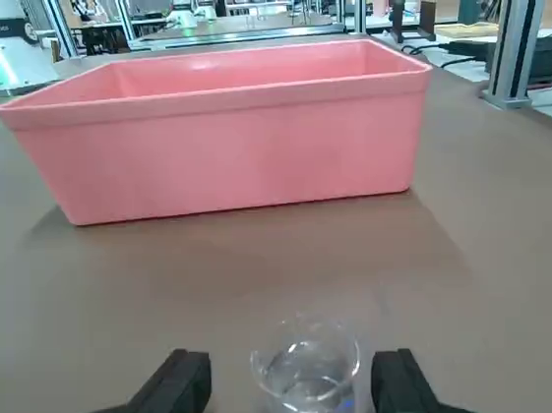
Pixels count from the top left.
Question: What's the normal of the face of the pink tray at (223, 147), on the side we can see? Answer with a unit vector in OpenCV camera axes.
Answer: x=0.02, y=0.54, z=-0.84

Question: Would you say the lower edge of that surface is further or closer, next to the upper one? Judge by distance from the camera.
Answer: further

